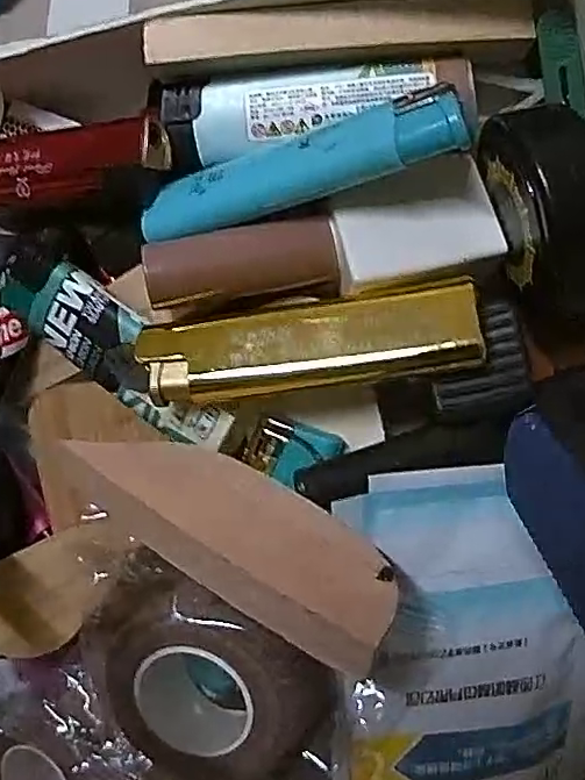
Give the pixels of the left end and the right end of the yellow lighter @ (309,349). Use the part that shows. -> (137,373) and (480,318)
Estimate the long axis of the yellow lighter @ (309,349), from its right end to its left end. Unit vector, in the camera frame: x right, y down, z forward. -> (-0.98, 0.14, 0.15)
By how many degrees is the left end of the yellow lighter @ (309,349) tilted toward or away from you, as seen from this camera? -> away from me by 8°
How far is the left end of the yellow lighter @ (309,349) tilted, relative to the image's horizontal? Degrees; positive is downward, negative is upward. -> 9
